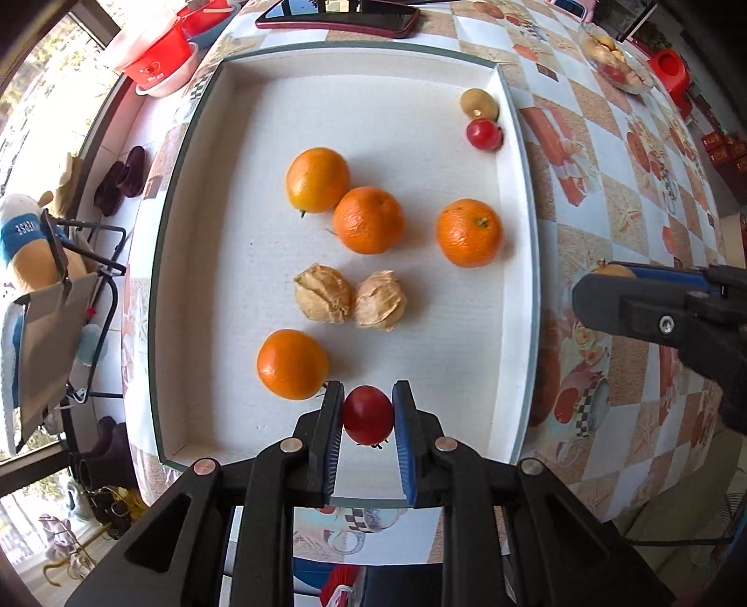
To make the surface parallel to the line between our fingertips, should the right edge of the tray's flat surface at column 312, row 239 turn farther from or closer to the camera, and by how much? Turn it closer to the camera by 1°.
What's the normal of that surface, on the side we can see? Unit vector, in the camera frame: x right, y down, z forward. [0.05, -0.07, -1.00]
